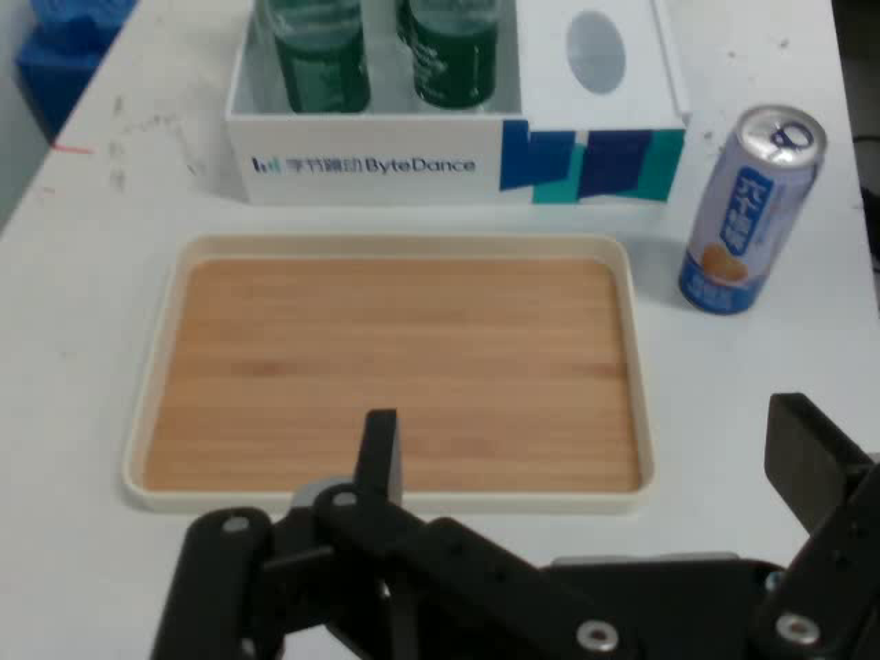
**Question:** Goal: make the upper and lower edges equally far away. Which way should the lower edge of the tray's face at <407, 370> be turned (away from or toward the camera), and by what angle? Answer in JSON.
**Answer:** {"turn": "away", "degrees": 31}

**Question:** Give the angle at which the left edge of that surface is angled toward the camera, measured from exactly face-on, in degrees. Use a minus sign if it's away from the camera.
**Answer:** -3

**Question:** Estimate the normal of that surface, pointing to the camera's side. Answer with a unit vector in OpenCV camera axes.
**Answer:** x=-0.01, y=-0.56, z=-0.83

